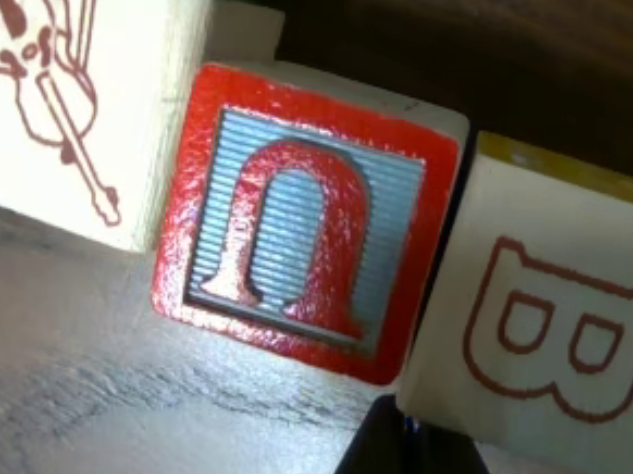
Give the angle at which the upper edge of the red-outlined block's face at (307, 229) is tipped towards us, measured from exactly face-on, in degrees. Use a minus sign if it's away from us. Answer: 12
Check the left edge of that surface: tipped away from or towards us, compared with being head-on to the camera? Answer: Away
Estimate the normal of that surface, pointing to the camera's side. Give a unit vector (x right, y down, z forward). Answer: x=-0.25, y=0.21, z=-0.95
